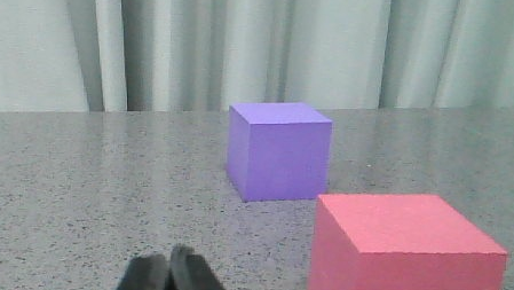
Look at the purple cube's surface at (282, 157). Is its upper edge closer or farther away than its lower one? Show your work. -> Normal (right, down, forward): (0.27, 0.31, -0.91)
Result: closer
